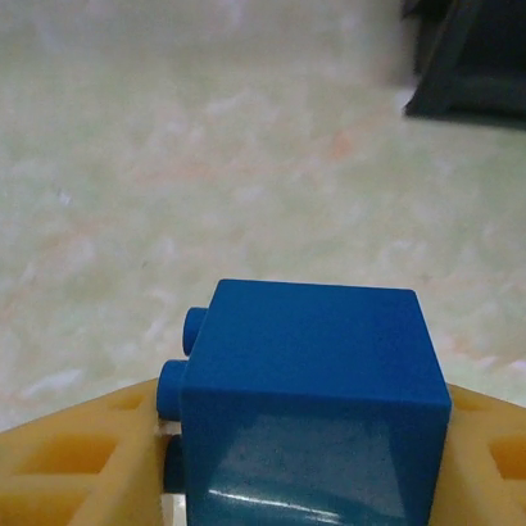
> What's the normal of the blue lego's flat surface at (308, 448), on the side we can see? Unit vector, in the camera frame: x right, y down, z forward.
[-0.07, 0.42, -0.91]
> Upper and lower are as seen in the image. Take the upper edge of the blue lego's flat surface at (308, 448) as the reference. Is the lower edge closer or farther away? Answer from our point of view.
Farther away
